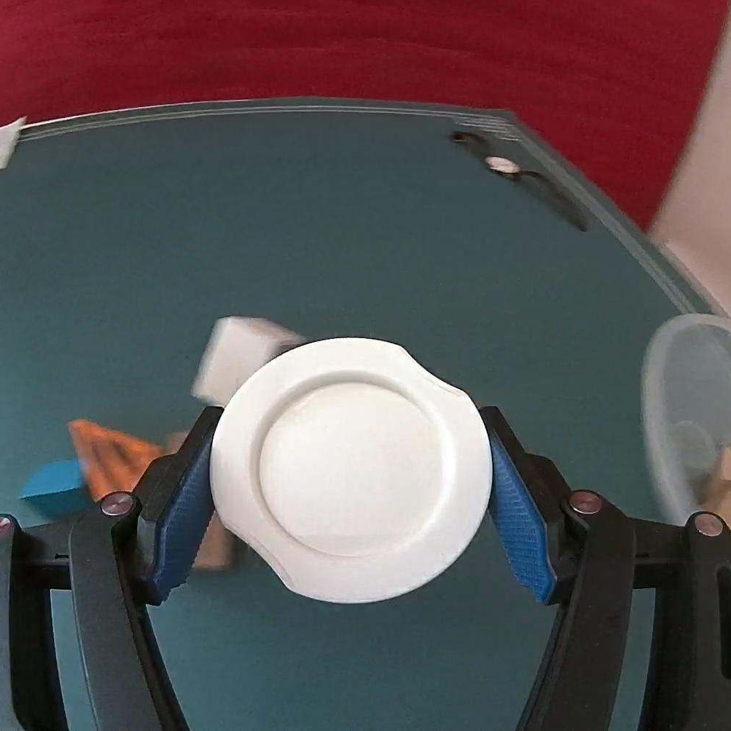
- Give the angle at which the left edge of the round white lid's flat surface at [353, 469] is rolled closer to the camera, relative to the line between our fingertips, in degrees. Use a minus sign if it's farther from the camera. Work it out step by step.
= Normal (right, down, forward): x=0.02, y=-0.49, z=-0.87
Line between the fingertips: x=1.00, y=0.00, z=0.04
Result: -1
